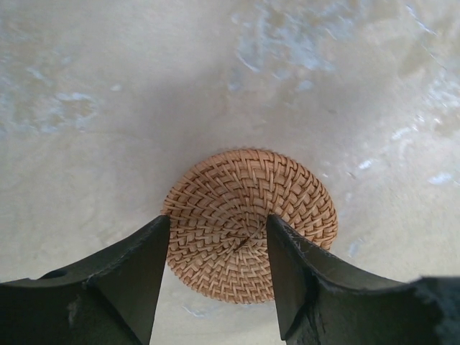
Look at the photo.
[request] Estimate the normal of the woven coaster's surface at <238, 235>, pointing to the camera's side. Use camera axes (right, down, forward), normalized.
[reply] [-0.01, 0.31, -0.95]
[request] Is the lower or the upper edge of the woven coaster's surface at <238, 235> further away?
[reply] lower
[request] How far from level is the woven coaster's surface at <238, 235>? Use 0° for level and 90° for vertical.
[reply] 3 degrees
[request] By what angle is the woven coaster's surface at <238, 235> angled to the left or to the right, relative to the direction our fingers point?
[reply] 1 degree left
